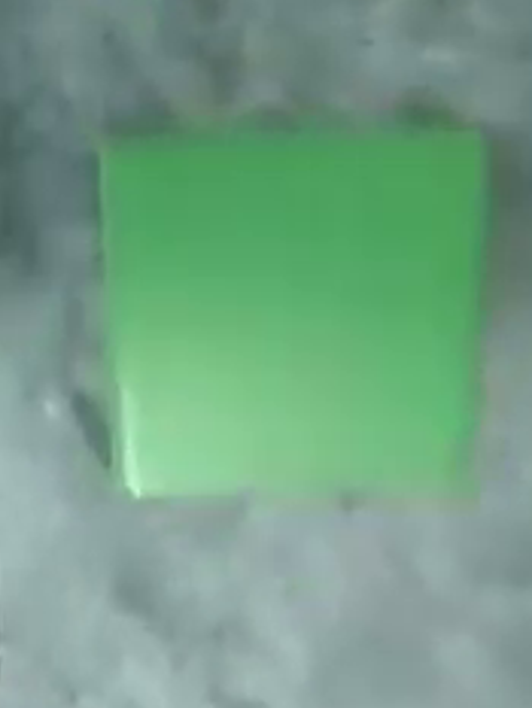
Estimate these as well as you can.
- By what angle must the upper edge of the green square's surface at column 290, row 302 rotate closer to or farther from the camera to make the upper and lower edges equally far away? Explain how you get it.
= Normal (right, down, forward): x=0.04, y=0.33, z=-0.94
Result: turn it farther from the camera by 17°
